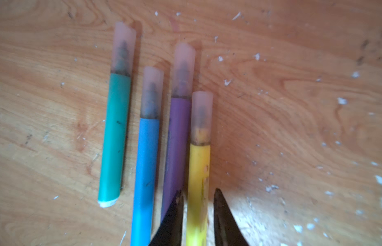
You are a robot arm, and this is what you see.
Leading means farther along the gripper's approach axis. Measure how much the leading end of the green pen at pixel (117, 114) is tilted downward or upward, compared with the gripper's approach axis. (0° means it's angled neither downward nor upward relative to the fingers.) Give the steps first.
Ends: upper (126, 23); lower (108, 207)
Axis, lower to upper (right, down, forward): x=0.11, y=-0.99, z=-0.05
Fingers: x=0.02, y=-0.48, z=0.88
Result: up by 65°
